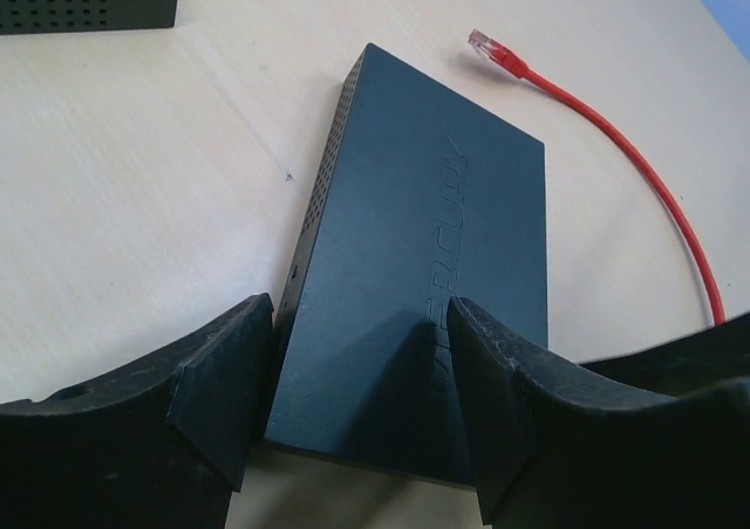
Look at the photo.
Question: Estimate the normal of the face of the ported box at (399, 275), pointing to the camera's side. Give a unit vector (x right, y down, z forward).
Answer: [0.47, -0.33, -0.82]

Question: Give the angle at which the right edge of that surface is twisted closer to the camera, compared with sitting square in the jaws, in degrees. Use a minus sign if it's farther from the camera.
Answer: -29

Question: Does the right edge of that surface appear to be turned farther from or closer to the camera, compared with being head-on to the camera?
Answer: Farther

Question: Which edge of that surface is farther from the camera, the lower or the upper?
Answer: Upper

